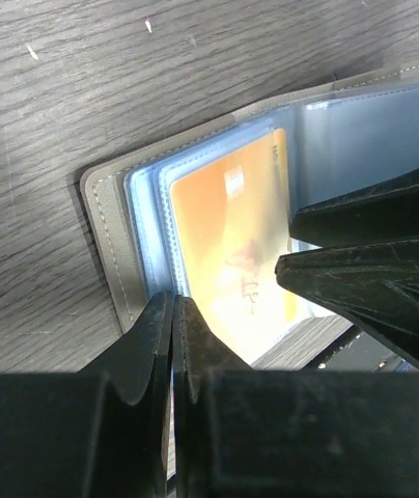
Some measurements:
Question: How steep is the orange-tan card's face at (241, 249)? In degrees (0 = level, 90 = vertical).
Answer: 3 deg

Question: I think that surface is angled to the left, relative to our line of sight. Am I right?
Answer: no

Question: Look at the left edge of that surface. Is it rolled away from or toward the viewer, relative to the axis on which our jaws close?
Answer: toward the viewer

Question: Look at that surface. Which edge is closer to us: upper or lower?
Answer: the upper edge

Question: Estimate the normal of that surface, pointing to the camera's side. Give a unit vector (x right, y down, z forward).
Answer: [0.66, 0.27, -0.70]

